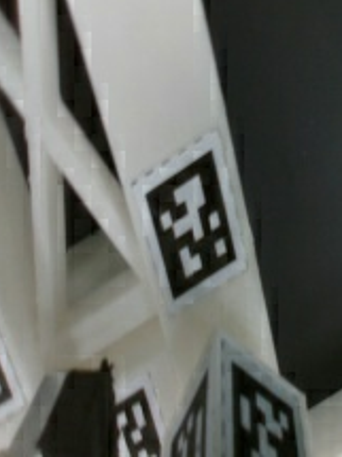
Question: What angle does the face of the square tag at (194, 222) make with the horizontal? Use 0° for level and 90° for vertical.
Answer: 1 deg

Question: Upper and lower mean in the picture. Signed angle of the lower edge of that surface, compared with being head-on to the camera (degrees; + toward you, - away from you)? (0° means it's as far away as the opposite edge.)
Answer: -20

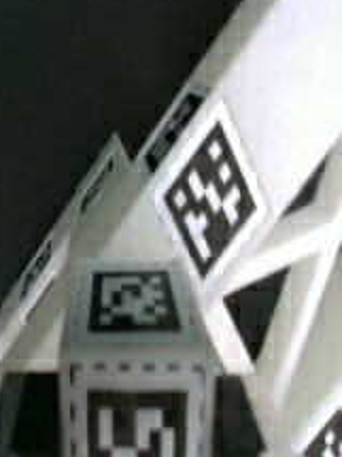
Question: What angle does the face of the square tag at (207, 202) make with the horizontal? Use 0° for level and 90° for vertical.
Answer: 1 deg

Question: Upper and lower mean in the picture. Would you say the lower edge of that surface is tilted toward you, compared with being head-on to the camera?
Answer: No

